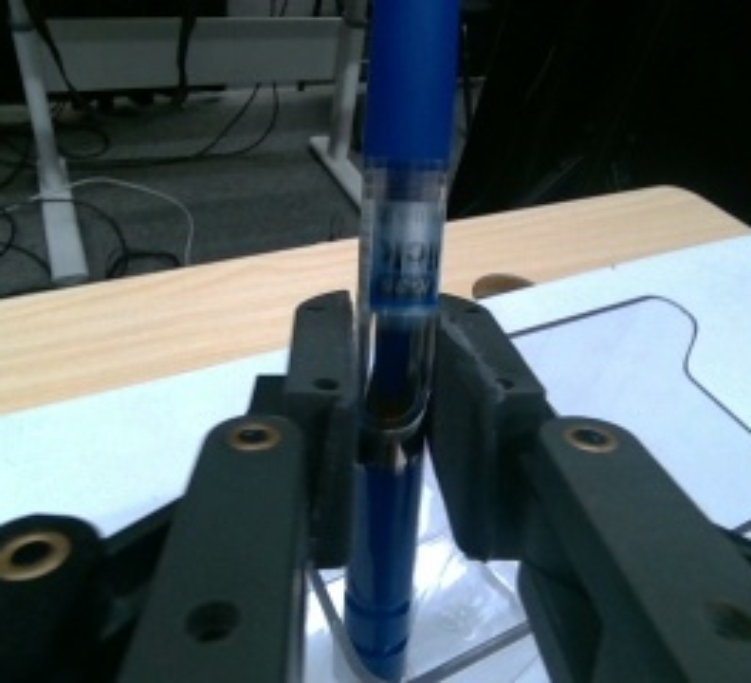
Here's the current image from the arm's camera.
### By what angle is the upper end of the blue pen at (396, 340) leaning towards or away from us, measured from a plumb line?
25° away

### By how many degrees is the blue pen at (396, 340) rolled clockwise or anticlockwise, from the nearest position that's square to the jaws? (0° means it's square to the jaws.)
1° clockwise

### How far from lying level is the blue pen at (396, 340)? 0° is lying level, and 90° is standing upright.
63°

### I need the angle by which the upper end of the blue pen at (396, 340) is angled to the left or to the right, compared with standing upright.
12° left

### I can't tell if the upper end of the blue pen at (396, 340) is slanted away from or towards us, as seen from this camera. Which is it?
Towards

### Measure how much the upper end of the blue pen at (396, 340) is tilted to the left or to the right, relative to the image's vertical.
3° right

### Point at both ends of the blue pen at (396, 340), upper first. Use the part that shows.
(412, 0) and (378, 678)

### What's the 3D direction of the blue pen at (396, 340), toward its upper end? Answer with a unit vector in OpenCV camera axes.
[0.04, -0.96, -0.27]

